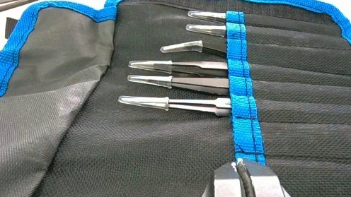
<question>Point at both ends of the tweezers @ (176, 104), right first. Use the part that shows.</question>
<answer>(231, 107) and (118, 100)</answer>
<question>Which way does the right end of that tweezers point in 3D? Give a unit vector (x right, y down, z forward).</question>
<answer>x=0.98, y=0.05, z=-0.19</answer>
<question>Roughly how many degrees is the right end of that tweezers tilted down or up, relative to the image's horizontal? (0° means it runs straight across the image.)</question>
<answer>down by 4 degrees</answer>
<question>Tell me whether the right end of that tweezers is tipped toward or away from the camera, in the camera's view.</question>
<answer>toward the camera</answer>
